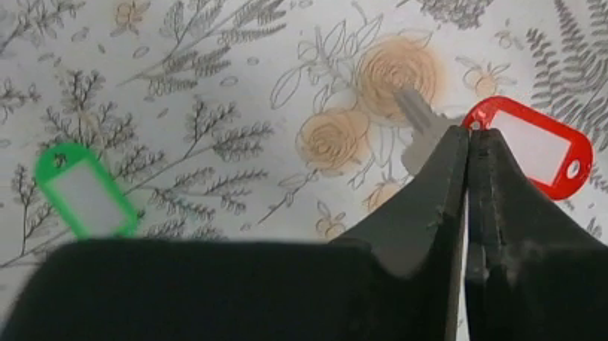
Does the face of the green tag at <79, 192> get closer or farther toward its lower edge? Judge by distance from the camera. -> farther
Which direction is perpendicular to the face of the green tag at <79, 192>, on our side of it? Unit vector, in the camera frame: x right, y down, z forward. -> [-0.01, 0.15, -0.99]
